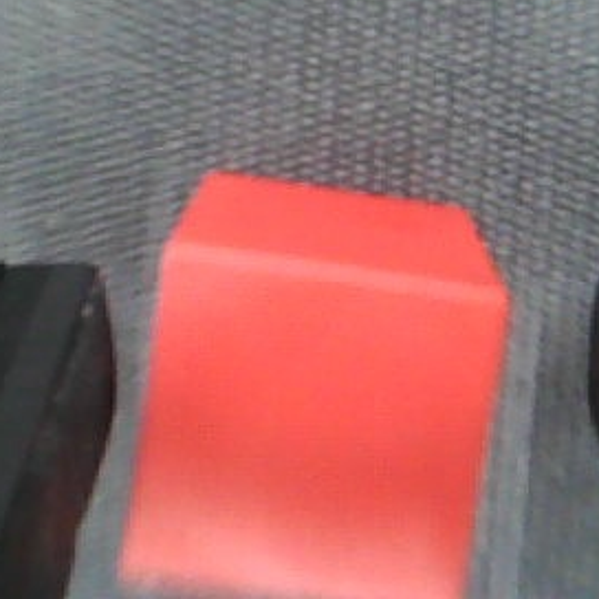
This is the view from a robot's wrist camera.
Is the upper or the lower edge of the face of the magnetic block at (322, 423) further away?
lower
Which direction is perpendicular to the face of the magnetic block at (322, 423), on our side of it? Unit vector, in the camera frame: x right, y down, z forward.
(-0.05, 0.31, -0.95)
